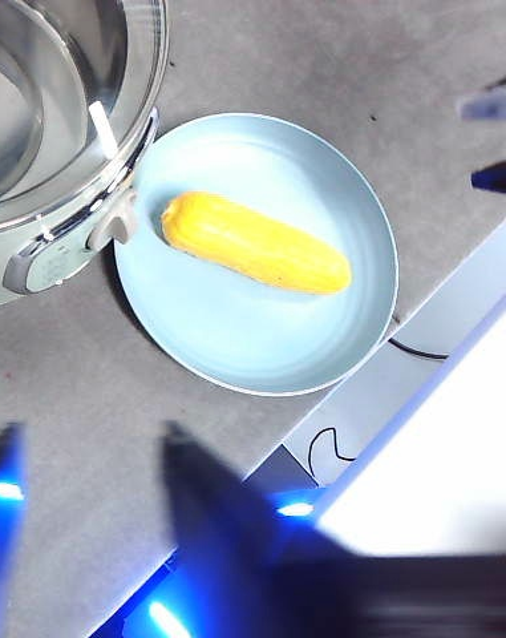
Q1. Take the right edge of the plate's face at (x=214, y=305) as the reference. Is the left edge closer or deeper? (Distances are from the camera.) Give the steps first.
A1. Normal (right, down, forward): x=0.40, y=-0.23, z=-0.89
Result: closer

